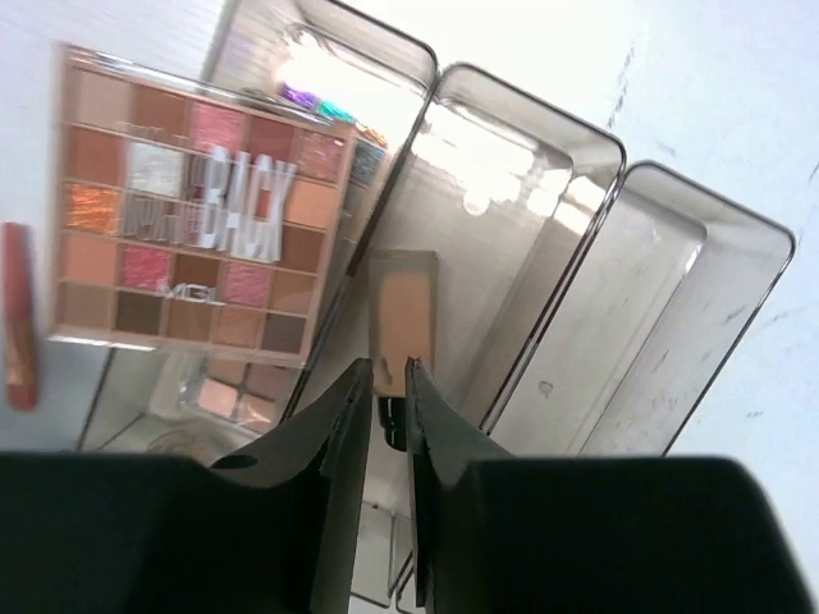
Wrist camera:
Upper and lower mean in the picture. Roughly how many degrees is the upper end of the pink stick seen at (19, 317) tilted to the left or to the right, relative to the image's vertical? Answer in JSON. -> {"direction": "left", "degrees": 2}
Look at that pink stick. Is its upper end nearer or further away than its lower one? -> nearer
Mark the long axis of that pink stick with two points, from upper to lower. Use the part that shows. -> (15, 223) and (22, 412)
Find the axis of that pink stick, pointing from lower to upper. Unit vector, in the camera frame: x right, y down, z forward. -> (0.20, -0.94, -0.28)
